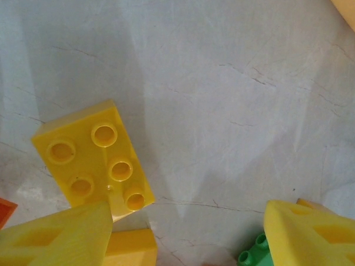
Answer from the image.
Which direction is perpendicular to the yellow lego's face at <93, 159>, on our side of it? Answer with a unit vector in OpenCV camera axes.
[0.34, 0.26, -0.90]

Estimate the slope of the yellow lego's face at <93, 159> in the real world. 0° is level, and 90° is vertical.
2 degrees

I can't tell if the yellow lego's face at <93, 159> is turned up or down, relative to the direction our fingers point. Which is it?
up

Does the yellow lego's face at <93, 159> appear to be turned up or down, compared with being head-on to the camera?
down

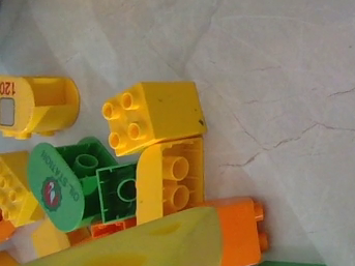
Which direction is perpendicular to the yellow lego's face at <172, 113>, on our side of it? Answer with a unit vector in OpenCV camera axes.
[0.64, -0.28, -0.72]

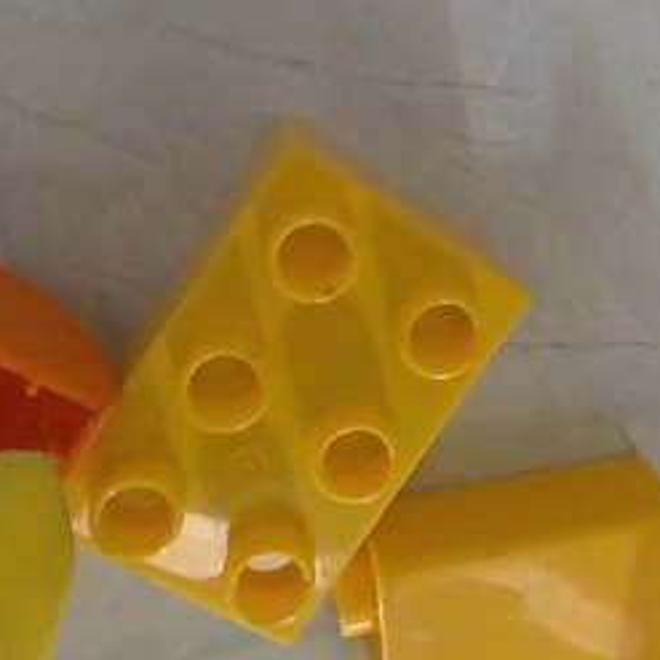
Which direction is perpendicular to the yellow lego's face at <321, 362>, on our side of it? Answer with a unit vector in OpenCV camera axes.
[0.03, 0.40, -0.91]

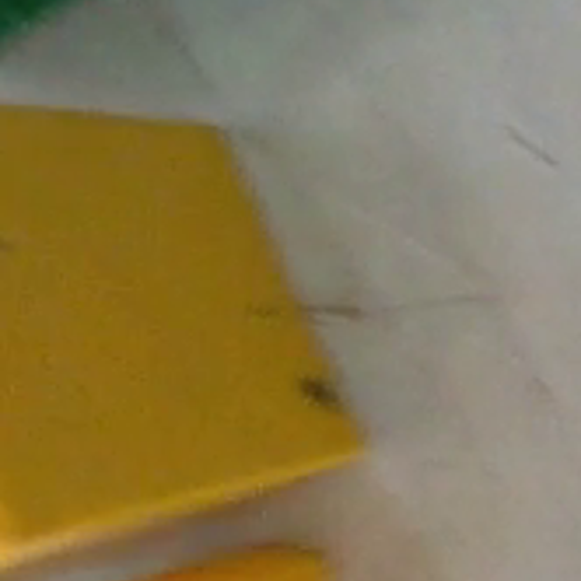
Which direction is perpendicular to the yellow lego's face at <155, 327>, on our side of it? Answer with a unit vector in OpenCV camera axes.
[0.74, -0.40, -0.55]

